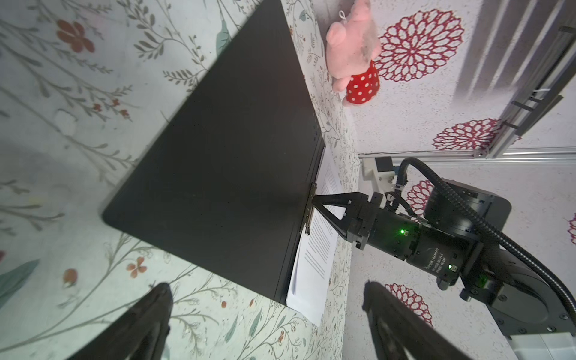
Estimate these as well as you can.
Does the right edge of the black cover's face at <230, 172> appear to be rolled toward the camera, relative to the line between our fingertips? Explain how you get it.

Normal (right, down, forward): [0.88, 0.02, -0.47]
Line between the fingertips: [1.00, 0.00, 0.09]
Result: Nope.

